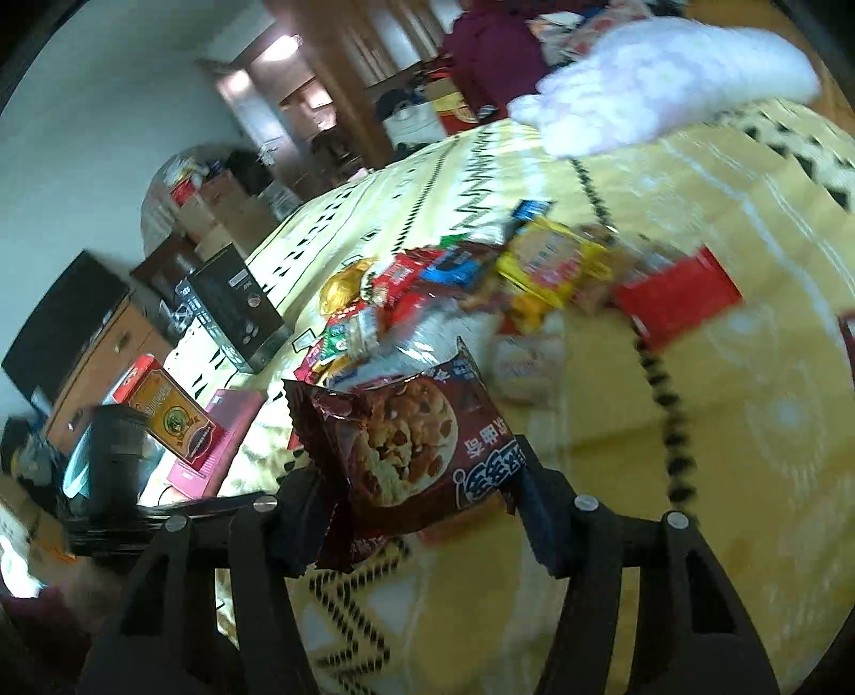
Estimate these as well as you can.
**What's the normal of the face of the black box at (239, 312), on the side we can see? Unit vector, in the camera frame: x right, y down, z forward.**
x=0.80, y=0.01, z=-0.59

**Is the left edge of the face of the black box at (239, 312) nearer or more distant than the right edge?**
Nearer

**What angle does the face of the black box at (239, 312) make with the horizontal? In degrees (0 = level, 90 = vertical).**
88°

